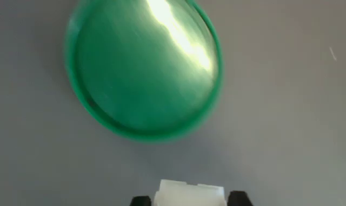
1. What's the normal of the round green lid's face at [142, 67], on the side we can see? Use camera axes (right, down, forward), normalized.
[0.00, 0.28, -0.96]
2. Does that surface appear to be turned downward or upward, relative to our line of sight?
Down.
